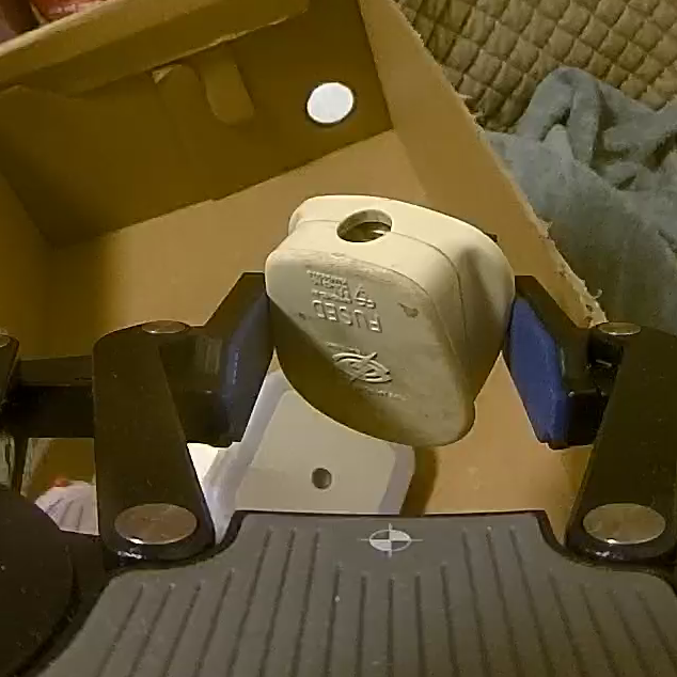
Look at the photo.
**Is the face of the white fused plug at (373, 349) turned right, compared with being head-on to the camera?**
No.

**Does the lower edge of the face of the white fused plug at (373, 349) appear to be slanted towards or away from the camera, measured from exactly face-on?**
Away from the camera.

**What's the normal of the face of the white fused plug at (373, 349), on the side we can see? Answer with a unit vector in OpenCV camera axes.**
(-0.40, 0.55, -0.73)

